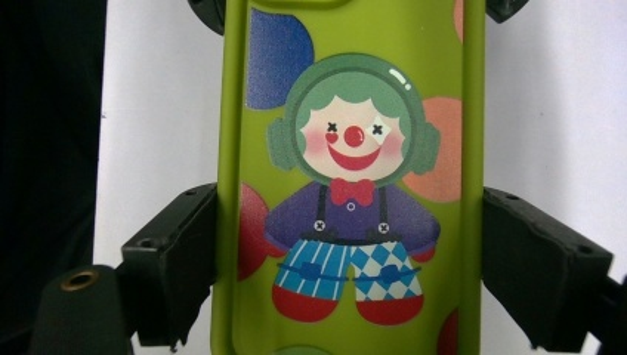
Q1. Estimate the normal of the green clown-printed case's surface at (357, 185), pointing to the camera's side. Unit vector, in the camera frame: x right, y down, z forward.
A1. [-0.02, -0.04, -1.00]

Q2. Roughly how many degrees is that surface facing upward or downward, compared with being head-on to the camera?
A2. 1° up

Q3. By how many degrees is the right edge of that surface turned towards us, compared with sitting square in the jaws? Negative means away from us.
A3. 1

